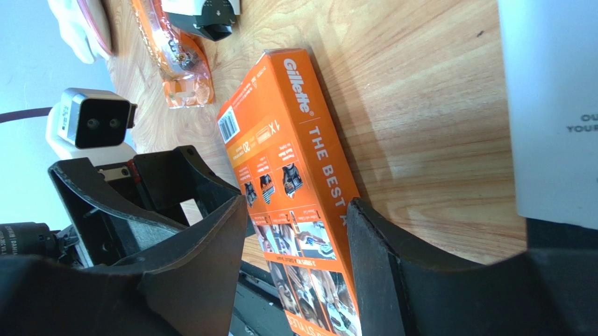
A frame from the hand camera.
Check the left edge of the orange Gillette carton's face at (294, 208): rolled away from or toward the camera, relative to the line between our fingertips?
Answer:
Away
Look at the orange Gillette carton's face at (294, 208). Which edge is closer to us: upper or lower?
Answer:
Upper
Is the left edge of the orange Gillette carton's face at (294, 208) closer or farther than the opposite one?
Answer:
Farther
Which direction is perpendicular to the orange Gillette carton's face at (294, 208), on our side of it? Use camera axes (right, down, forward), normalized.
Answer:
x=-0.78, y=0.28, z=-0.56
